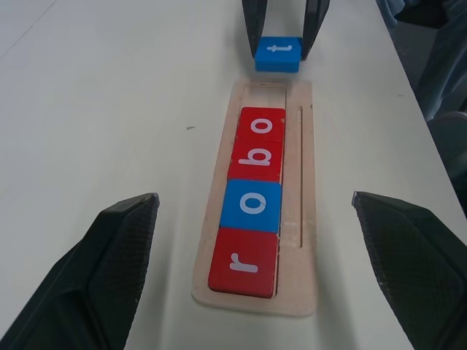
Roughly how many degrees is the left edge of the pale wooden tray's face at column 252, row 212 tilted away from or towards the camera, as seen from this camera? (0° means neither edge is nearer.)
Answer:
3 degrees away
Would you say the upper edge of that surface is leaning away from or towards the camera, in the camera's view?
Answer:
Away
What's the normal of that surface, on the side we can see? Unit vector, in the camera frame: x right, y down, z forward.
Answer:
[-0.10, -0.59, -0.80]
